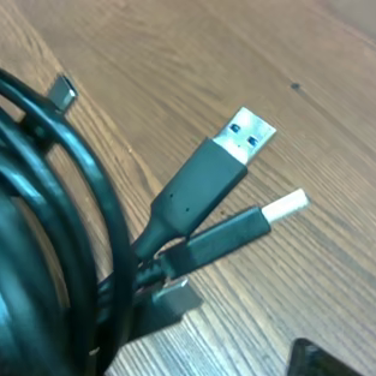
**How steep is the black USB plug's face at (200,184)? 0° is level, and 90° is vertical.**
31°.

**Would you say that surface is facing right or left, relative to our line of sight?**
Left.

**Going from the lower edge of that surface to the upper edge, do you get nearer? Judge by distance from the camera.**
No.

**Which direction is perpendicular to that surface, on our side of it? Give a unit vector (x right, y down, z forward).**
x=-0.22, y=-0.25, z=-0.94

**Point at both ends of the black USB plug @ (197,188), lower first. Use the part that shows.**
(137,256) and (261,117)

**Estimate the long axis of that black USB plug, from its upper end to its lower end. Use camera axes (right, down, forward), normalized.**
x=-0.66, y=0.75, z=-0.04

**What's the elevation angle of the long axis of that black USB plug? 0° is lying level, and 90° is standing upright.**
31°.

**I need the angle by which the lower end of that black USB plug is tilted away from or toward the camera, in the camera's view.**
3° toward.

